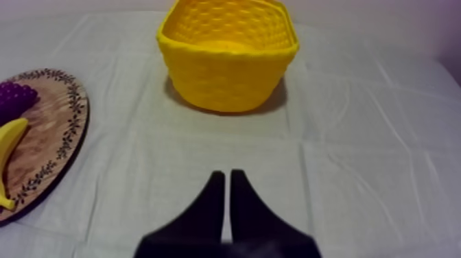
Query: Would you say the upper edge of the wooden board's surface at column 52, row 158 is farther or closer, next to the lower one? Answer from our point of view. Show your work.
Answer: Normal (right, down, forward): (-0.02, -0.69, -0.73)
Result: farther
